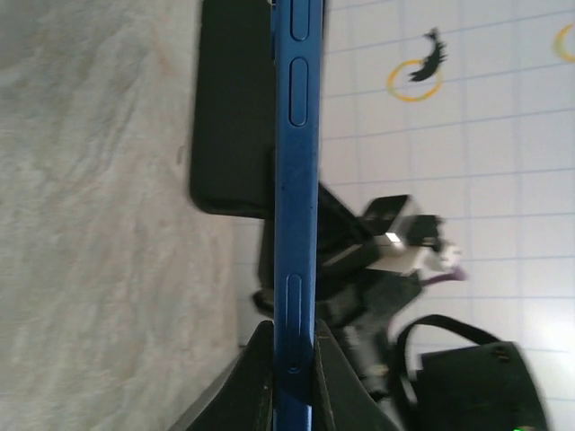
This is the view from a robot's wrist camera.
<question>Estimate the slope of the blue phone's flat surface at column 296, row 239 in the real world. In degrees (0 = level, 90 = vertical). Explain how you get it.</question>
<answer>Normal (right, down, forward): [0.07, 0.10, -0.99]
Up: [0.97, -0.04, -0.24]
Result: 72 deg.</answer>
